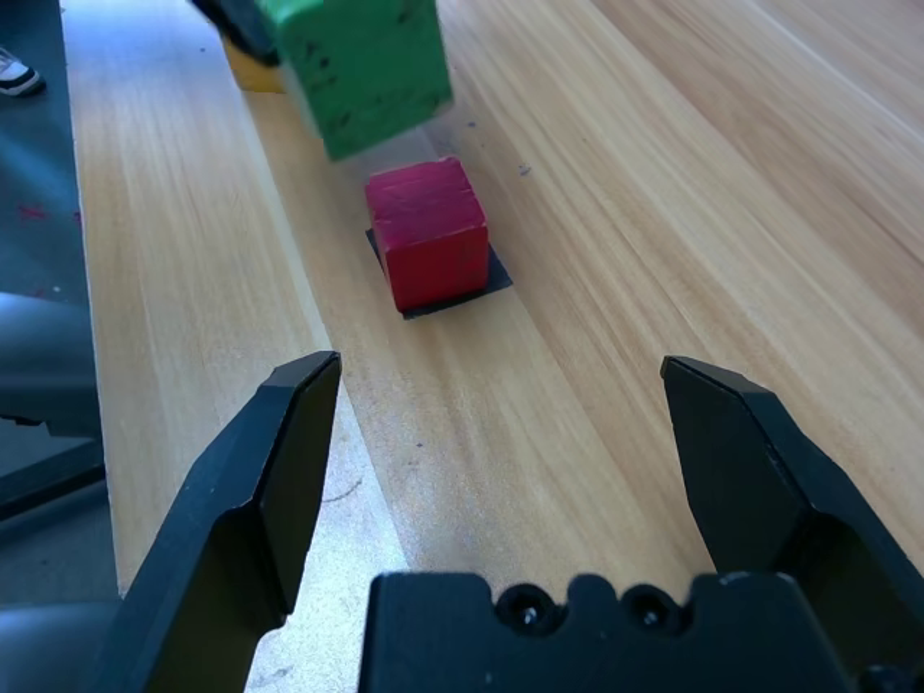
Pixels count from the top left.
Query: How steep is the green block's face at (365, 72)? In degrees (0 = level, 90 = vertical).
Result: 86 degrees.
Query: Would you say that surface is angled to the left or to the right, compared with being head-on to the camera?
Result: Right.
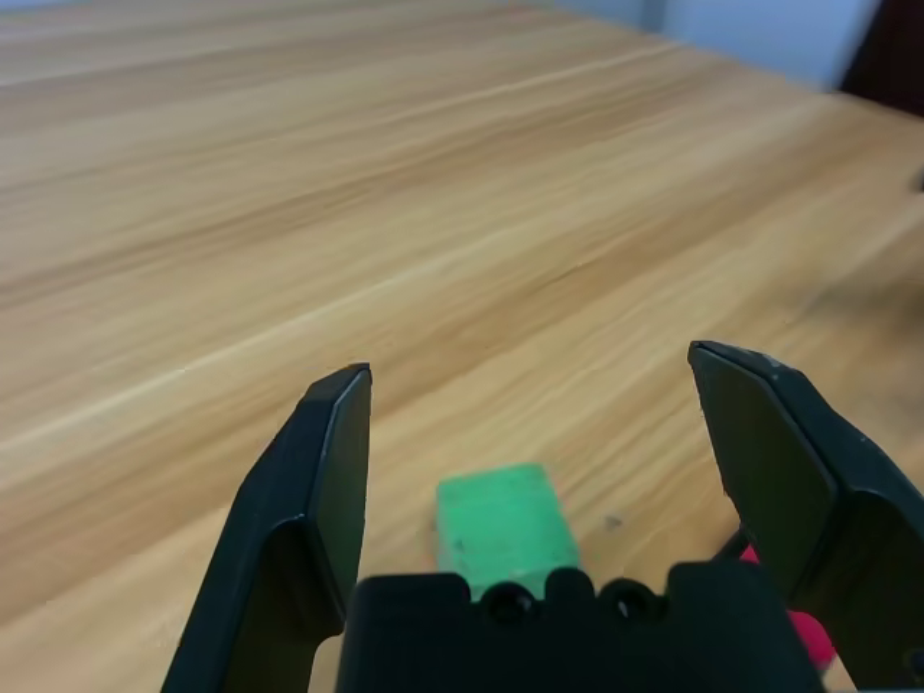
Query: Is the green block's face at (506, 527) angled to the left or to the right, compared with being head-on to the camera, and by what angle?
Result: 4 degrees right.
